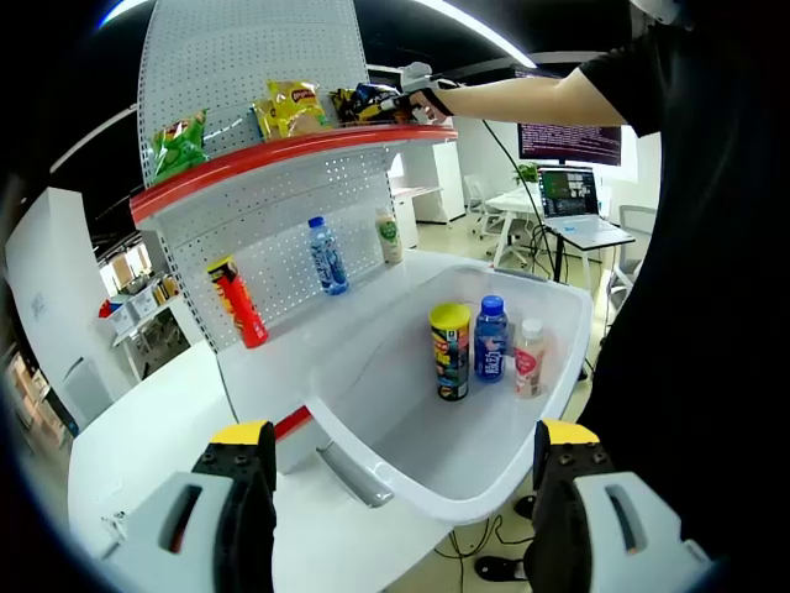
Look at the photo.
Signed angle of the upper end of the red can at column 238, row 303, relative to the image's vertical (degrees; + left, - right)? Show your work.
Ends: upper column 218, row 261; lower column 261, row 344
Result: 28
